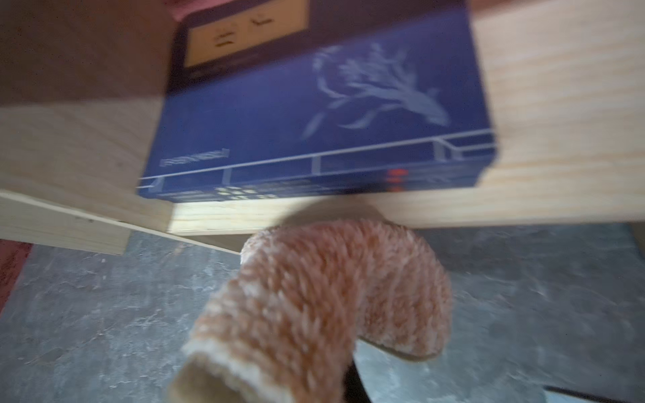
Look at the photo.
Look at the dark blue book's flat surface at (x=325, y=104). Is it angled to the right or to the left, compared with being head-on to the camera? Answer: left
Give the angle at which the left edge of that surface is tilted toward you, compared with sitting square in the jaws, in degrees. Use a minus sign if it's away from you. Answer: -19
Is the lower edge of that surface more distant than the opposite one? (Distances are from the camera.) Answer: no
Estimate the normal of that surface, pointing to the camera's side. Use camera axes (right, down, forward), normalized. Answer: (-0.31, -0.30, -0.90)
